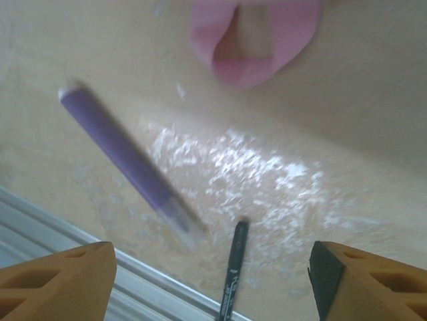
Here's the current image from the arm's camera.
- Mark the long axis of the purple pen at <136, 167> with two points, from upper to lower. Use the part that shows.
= <66, 85> and <200, 240>
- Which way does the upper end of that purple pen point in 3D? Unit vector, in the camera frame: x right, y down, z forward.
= [-0.63, -0.77, -0.11]
